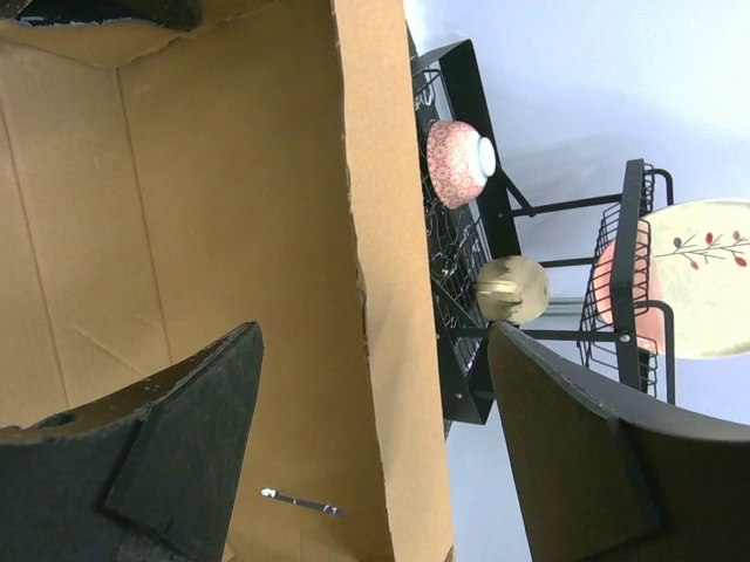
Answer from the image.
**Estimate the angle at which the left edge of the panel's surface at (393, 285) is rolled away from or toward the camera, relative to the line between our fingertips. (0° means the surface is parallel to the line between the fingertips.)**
Toward by 56 deg.

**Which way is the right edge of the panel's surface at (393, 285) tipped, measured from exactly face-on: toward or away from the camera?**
Away.

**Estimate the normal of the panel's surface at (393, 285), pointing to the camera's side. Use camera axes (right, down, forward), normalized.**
[0.82, 0.00, -0.57]

